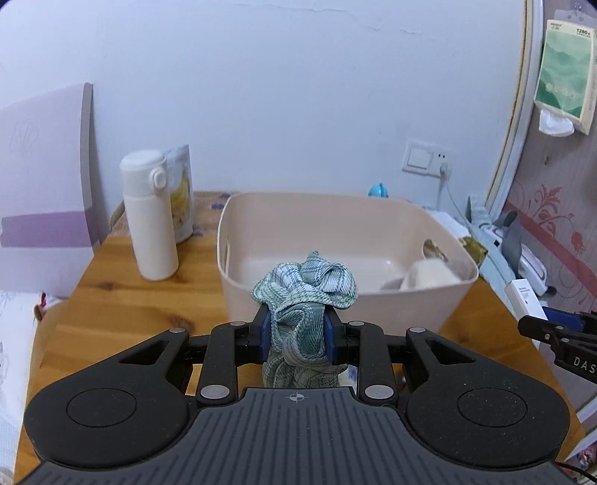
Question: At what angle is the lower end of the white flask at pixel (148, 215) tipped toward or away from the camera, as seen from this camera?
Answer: 31 degrees away from the camera.

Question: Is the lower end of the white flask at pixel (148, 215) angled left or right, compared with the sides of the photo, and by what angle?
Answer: 8 degrees right.

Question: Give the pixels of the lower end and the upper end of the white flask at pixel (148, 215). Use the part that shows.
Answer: (160, 280) and (142, 150)

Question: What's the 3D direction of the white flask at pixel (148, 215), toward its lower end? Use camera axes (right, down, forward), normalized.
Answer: [-0.15, 0.81, 0.56]

